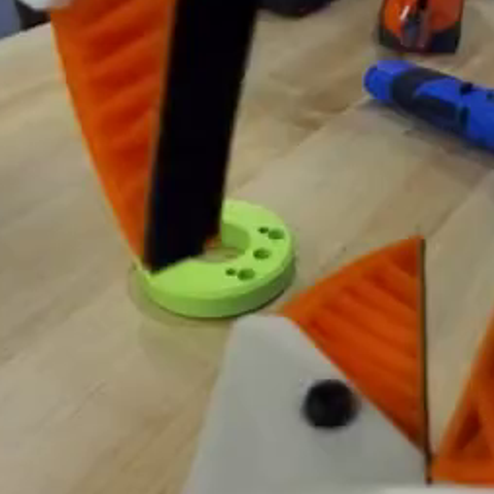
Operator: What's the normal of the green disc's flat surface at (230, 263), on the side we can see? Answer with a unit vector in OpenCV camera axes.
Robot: x=-0.07, y=-0.77, z=-0.64
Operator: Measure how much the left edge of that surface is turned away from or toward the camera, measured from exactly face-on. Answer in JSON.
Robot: {"direction": "away", "degrees": 7}
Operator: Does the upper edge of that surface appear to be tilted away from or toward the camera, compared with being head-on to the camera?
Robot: away
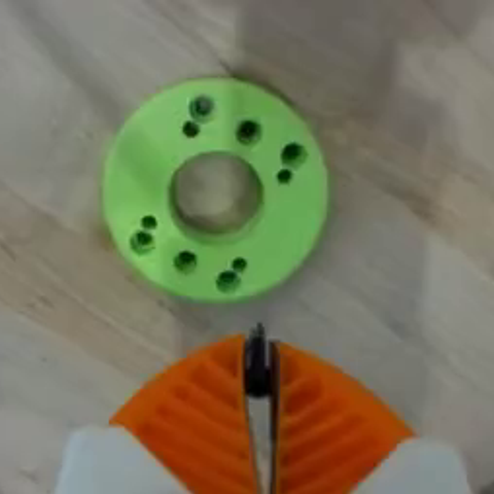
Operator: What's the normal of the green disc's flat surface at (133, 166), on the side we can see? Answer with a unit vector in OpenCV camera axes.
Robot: x=0.05, y=0.31, z=-0.95
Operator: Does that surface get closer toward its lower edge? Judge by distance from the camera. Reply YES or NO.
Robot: NO
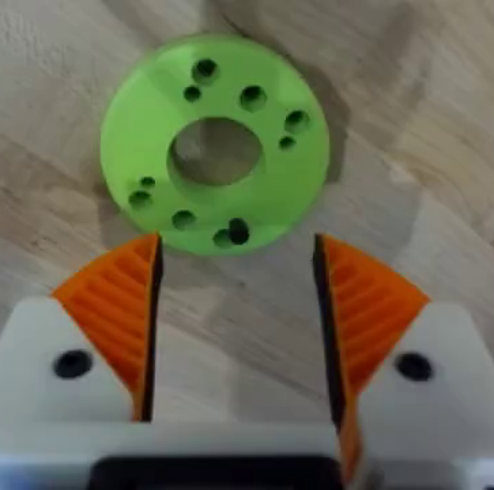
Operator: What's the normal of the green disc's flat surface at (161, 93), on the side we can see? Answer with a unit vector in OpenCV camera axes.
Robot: x=0.08, y=0.54, z=-0.84
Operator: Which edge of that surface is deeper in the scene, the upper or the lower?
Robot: lower
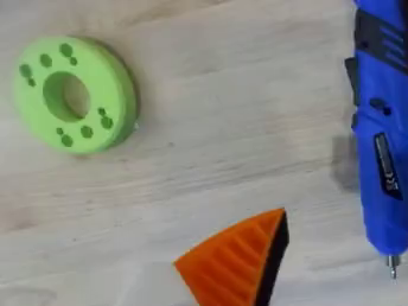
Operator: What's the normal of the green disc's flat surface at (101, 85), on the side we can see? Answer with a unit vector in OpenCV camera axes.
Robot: x=-0.43, y=0.16, z=-0.89
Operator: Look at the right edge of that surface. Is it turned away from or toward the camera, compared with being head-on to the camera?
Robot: toward
